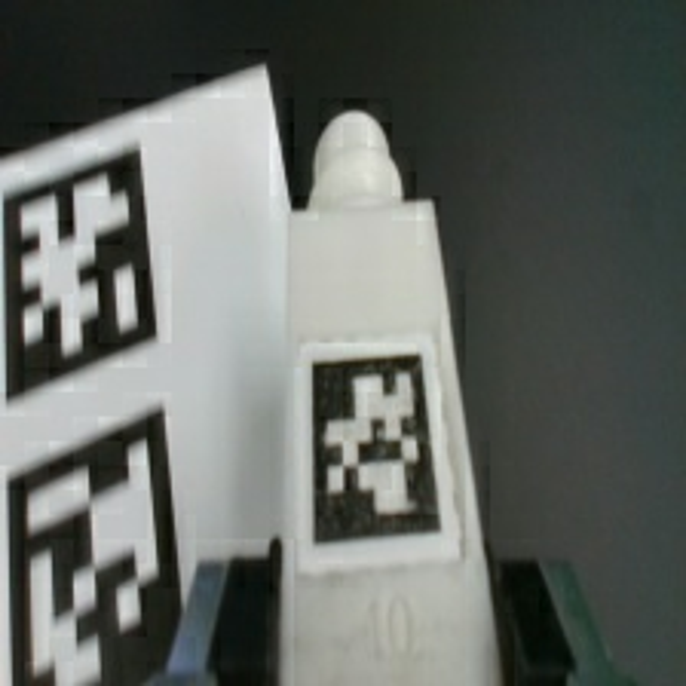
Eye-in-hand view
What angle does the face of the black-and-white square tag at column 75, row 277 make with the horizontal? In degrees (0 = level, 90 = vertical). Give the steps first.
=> Normal (right, down, forward): x=0.03, y=-0.42, z=-0.91
Up: x=0.03, y=-0.42, z=-0.91
Result: 0 degrees
